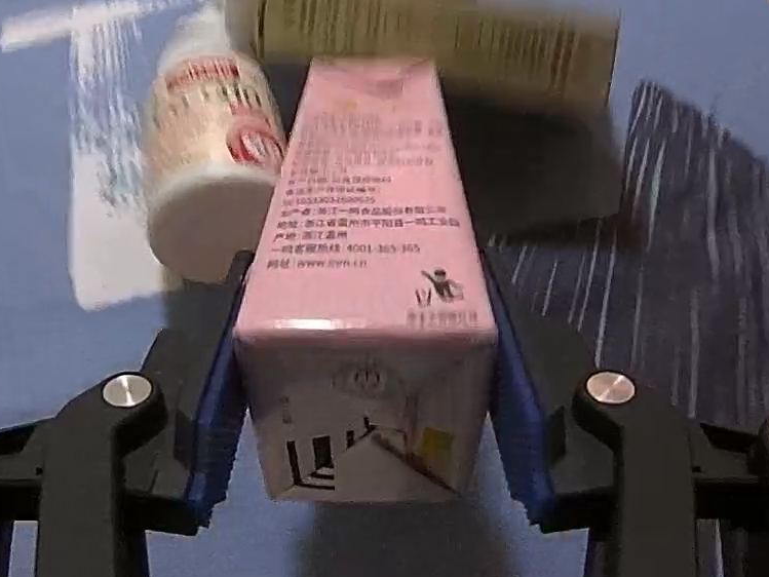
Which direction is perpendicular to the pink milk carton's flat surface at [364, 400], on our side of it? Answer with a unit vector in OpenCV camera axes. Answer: [0.01, 0.48, -0.88]
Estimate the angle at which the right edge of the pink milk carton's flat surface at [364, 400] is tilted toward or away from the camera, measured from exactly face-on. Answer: 2 deg toward the camera
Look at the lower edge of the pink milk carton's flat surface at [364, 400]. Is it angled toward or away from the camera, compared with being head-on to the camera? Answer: away from the camera
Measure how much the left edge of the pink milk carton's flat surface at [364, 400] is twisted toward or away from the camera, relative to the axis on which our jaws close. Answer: 2 deg away from the camera
